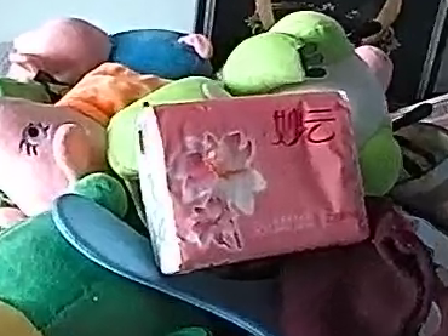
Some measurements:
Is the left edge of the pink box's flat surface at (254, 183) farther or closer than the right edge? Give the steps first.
Normal (right, down, forward): x=0.15, y=-0.25, z=-0.96
Result: Closer
